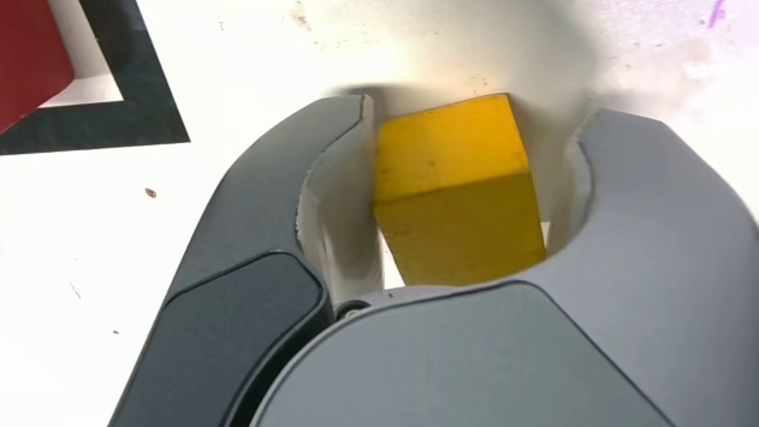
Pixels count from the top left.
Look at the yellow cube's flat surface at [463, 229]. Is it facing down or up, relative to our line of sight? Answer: down
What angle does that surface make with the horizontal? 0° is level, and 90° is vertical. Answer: 5°
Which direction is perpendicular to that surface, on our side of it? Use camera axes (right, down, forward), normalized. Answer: x=-0.03, y=0.61, z=-0.79
